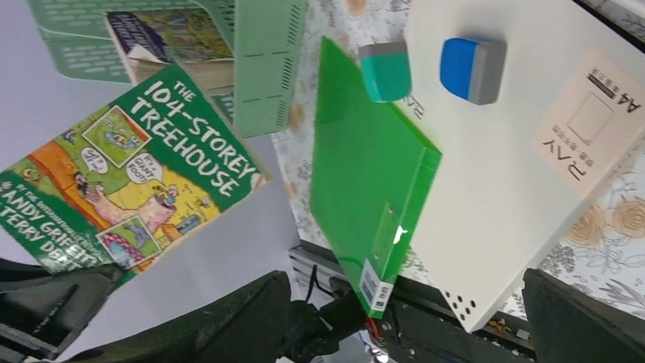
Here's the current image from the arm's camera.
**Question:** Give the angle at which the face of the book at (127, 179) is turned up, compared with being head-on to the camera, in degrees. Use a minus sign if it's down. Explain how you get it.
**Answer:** Normal (right, down, forward): (0.00, 0.02, -1.00)
Result: -2

